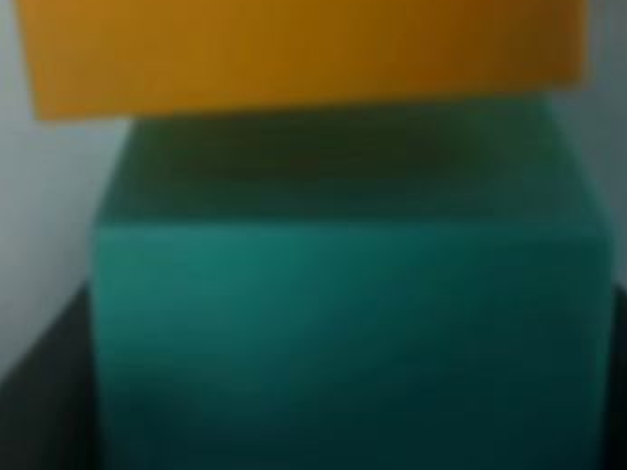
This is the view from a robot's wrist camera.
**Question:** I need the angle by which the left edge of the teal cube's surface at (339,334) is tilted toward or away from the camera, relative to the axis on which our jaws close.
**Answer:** Away by 3 degrees.

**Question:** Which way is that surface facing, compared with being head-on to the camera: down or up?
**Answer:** Down.

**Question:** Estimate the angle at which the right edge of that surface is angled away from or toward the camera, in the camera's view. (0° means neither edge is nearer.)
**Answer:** Away by 1 degree.

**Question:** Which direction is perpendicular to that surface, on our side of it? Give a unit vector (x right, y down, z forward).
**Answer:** x=0.00, y=0.45, z=-0.89

